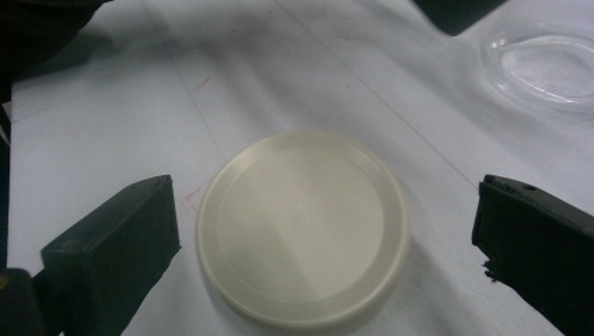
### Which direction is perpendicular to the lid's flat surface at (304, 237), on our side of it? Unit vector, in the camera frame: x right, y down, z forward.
[-0.09, -0.55, -0.83]

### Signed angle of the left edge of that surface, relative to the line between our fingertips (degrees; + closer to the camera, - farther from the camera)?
-6

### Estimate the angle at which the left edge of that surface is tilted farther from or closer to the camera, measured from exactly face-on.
4 deg farther

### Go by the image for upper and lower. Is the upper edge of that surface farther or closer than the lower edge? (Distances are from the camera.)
farther

